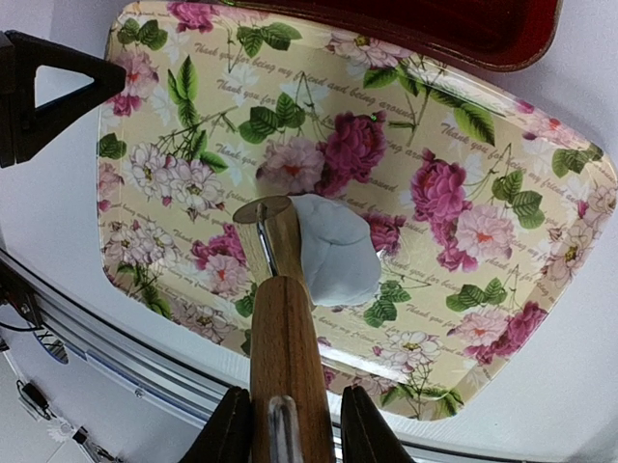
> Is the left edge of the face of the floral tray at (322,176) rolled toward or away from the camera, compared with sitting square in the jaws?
away
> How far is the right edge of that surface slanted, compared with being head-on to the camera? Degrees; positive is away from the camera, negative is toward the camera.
-12
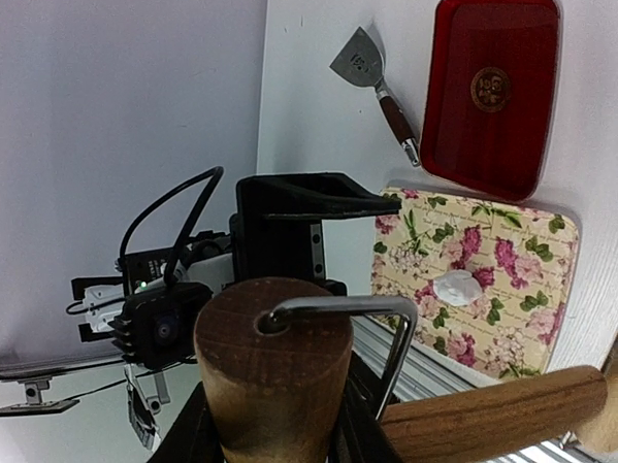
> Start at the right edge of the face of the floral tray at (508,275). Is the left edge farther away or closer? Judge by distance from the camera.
farther away
